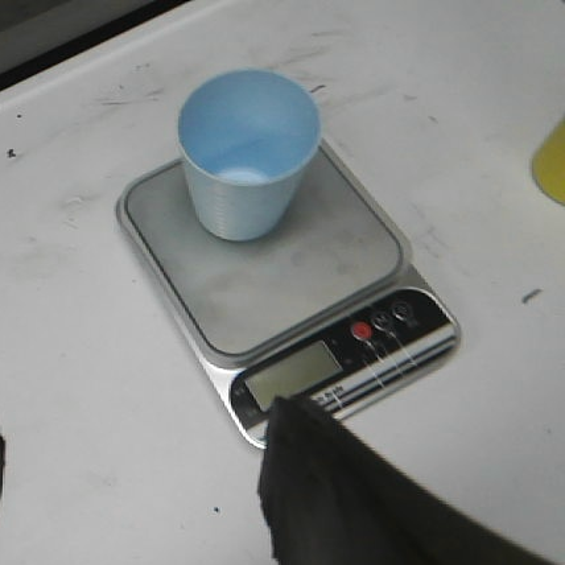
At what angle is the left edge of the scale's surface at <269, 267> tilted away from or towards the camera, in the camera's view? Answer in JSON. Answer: {"direction": "towards", "degrees": 6}
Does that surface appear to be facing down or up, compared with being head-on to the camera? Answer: Up.
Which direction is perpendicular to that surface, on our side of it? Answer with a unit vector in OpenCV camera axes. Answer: [0.12, -0.40, -0.91]
